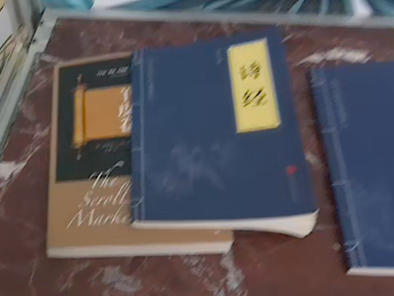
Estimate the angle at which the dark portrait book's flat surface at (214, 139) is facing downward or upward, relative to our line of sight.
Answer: 37 degrees up.
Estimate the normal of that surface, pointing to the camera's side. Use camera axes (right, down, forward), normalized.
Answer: x=-0.02, y=-0.58, z=-0.81
